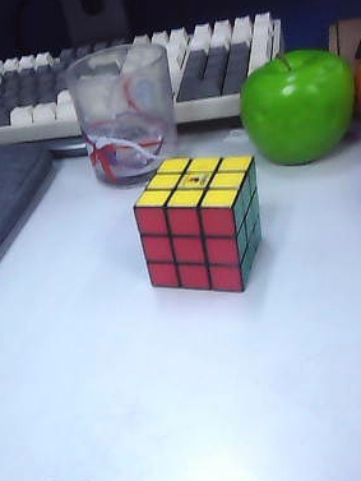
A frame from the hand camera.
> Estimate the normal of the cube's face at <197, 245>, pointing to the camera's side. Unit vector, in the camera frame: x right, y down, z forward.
x=-0.28, y=0.57, z=-0.77
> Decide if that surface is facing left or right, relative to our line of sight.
Left
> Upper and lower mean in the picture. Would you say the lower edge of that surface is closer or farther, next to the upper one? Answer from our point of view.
Farther
